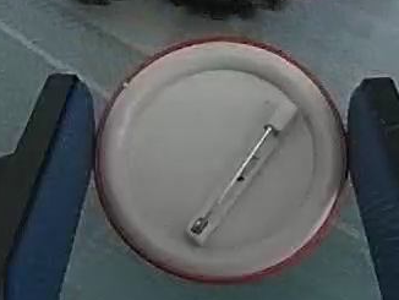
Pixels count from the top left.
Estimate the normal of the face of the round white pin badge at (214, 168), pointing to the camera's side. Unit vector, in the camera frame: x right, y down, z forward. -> (-0.08, -0.23, -0.97)
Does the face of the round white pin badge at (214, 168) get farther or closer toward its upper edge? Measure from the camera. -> Farther.
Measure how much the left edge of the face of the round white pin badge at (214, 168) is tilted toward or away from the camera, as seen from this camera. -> 3° away.
